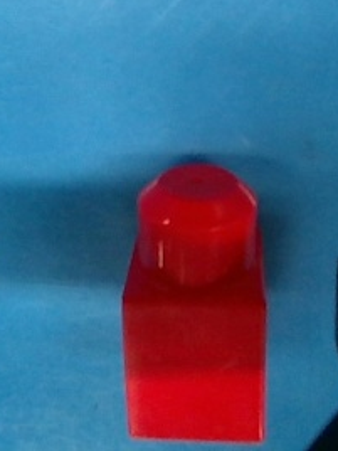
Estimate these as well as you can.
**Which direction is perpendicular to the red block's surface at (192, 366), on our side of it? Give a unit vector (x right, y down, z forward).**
[-0.10, 0.47, -0.88]

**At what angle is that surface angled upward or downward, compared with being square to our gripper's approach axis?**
8 degrees down

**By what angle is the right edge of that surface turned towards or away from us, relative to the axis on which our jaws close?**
4 degrees towards

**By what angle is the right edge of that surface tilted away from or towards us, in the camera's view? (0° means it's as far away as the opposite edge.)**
5 degrees towards

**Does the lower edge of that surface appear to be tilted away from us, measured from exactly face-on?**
Yes

